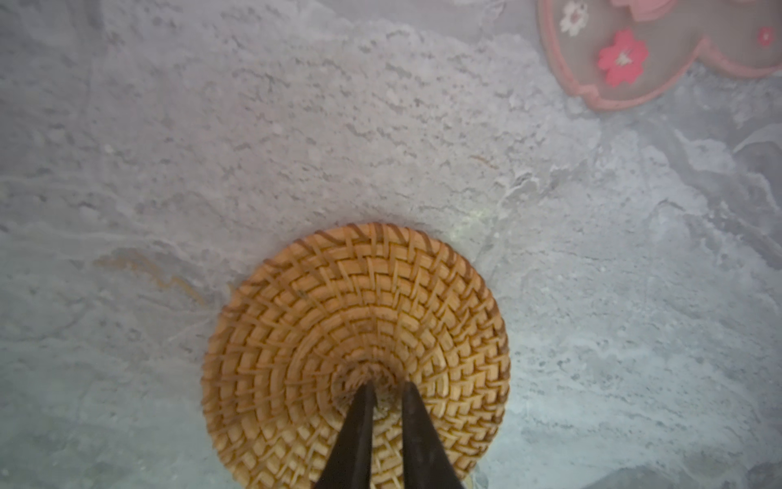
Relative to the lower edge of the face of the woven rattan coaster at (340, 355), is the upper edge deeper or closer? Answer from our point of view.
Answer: closer
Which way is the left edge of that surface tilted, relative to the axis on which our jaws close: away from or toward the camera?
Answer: toward
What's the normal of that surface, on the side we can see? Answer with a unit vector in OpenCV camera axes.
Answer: (0.16, 0.15, -0.98)
